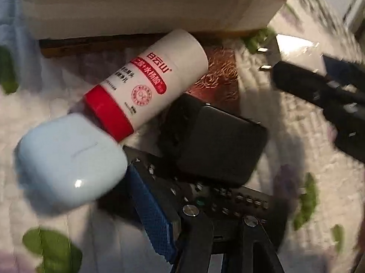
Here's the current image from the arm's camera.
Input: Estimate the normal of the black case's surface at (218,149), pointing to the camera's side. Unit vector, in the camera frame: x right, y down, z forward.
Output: (0.37, 0.34, -0.87)
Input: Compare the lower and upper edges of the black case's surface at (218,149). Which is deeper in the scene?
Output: lower
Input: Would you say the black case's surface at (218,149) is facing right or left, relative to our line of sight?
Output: right
